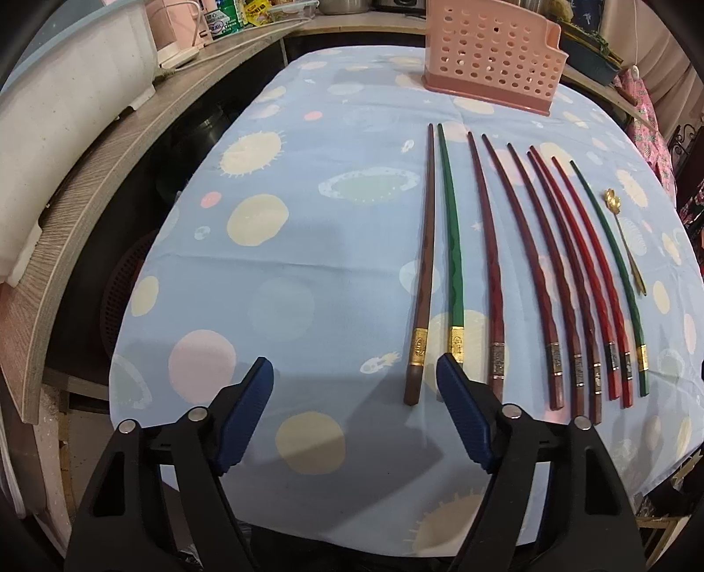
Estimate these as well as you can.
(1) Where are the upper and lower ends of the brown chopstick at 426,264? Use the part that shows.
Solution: 429,123 and 409,405
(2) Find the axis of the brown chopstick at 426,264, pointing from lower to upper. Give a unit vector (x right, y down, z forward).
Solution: x=0.19, y=-0.89, z=0.41
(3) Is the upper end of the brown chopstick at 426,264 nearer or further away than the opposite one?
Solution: Further away.
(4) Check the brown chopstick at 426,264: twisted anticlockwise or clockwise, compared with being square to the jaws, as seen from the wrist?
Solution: Clockwise.
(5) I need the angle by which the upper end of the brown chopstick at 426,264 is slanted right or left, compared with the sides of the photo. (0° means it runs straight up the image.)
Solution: 4 deg right.
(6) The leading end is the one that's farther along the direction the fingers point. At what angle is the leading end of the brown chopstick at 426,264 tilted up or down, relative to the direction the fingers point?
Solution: 50 deg up.
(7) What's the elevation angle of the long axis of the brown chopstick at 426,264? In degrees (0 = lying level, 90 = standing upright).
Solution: 0 deg.
